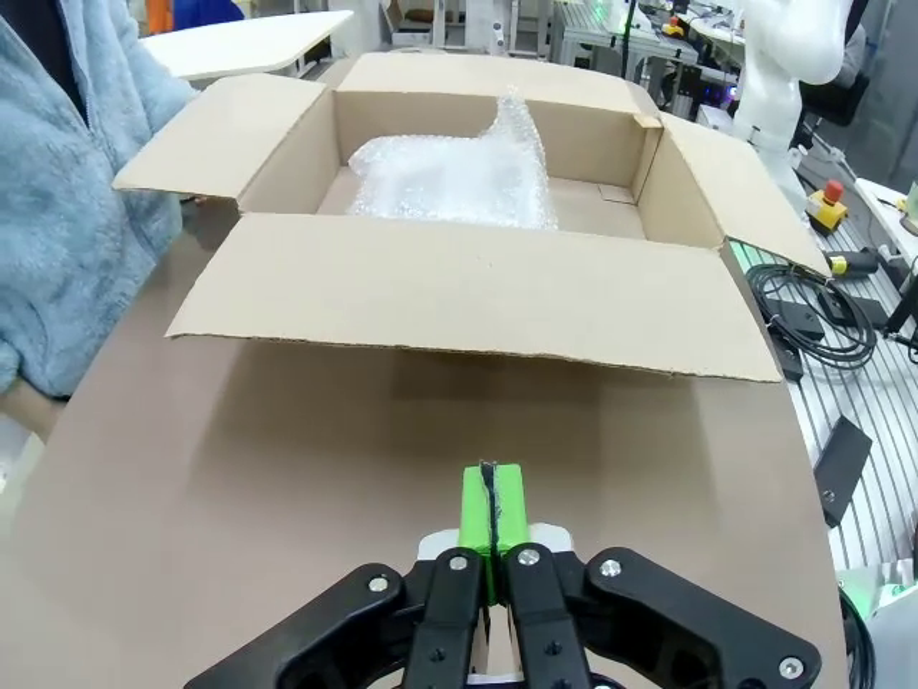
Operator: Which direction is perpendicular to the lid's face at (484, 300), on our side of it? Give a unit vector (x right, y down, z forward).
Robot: x=0.05, y=-0.73, z=-0.68
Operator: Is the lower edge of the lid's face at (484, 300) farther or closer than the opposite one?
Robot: Closer
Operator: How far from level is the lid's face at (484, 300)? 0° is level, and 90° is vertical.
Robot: 4°
